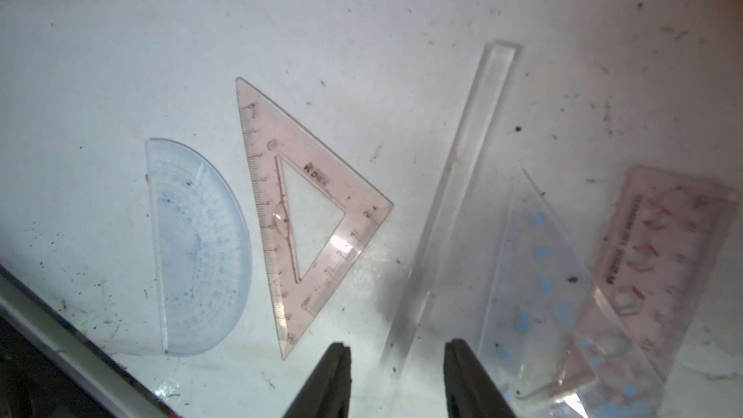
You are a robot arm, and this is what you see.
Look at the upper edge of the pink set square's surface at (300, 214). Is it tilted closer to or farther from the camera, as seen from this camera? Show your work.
Normal (right, down, forward): [-0.31, 0.15, -0.94]
Result: Closer.
